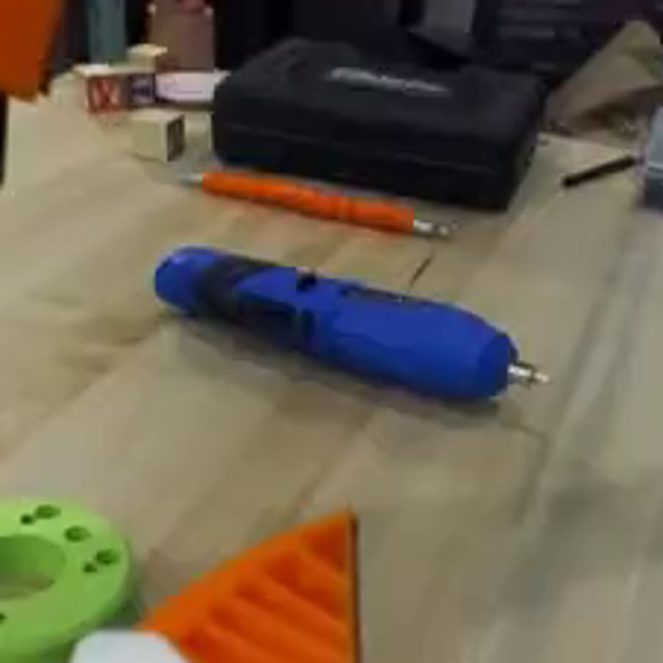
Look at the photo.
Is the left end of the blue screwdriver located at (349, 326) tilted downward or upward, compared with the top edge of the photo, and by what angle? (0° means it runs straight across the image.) 17° up
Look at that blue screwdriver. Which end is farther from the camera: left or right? left
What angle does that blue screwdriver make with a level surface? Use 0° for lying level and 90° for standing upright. 1°
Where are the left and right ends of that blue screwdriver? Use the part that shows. (156, 266) and (538, 384)
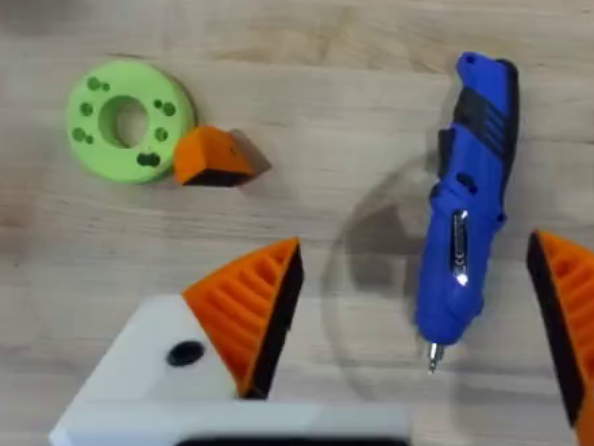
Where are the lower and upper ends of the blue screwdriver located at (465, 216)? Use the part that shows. (434, 373) and (497, 56)
